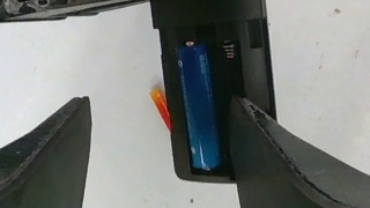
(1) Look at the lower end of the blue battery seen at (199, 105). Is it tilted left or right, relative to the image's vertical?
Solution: Right.
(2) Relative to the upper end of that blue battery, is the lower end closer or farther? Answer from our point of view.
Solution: Farther.
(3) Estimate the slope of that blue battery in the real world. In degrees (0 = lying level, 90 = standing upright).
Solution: 18 deg.
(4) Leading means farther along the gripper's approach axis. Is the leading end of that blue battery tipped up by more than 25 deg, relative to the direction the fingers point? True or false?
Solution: True.
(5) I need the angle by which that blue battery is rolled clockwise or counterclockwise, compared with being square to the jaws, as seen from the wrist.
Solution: 12 deg counterclockwise.
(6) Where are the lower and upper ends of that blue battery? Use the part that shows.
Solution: (209, 170) and (189, 43)
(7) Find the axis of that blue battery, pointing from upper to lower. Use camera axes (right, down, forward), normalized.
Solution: [0.15, 0.96, 0.23]
